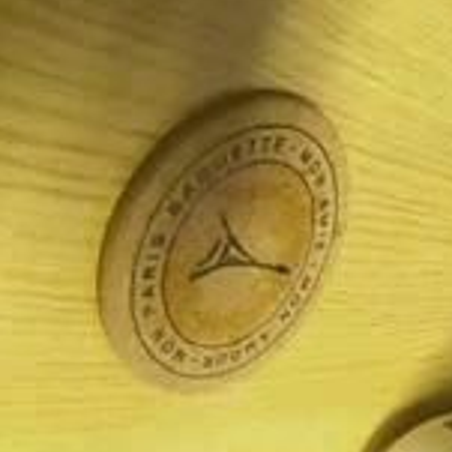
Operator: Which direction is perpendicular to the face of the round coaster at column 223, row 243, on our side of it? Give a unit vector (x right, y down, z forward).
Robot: x=0.66, y=0.35, z=-0.66
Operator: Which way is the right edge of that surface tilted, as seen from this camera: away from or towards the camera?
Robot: Away.
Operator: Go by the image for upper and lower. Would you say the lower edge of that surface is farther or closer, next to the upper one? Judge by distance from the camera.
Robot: Farther.
